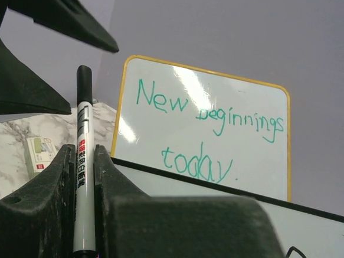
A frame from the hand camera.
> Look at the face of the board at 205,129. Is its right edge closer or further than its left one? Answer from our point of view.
Further.
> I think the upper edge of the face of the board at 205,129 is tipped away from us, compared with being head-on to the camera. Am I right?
Yes.
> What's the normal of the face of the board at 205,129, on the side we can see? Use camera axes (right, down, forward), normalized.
[0.40, -0.15, -0.91]
